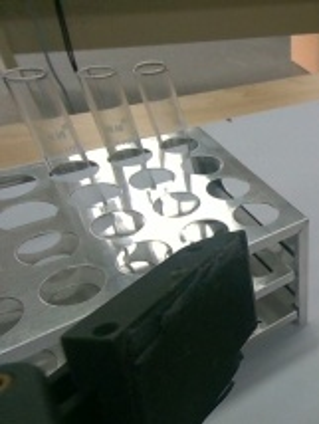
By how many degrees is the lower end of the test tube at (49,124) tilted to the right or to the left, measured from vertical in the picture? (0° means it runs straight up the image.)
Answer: 24° right.
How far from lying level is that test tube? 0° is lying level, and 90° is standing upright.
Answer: 86°.
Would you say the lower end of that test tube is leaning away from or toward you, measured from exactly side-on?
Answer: Away.
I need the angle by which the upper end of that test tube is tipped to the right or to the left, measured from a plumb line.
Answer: 0°.
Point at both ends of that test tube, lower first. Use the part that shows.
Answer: (70,174) and (25,69)
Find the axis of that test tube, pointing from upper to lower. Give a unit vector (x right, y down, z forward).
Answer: x=0.16, y=0.74, z=0.65
